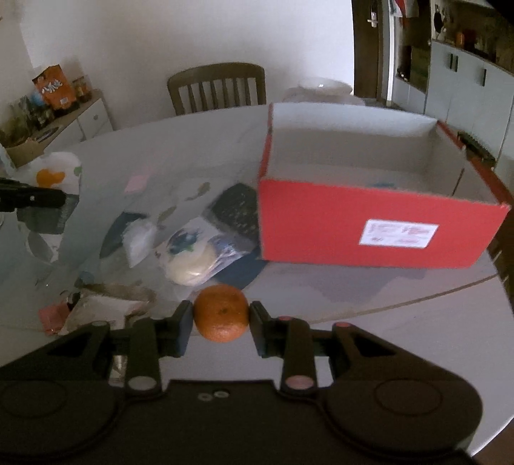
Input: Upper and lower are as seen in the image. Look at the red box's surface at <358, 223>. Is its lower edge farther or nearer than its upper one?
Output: Farther
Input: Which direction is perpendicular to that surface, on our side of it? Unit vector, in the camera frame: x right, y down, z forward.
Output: [-0.12, 0.75, -0.65]
